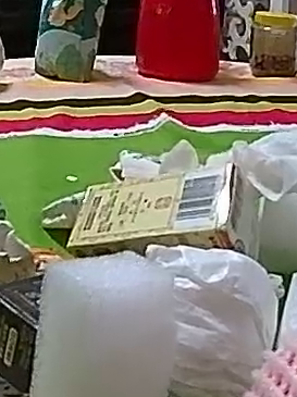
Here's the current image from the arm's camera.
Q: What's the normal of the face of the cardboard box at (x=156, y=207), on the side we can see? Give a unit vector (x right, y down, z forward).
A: [-0.39, -0.69, -0.61]
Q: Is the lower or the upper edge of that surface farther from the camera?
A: the upper edge
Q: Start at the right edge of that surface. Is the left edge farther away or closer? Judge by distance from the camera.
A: farther away
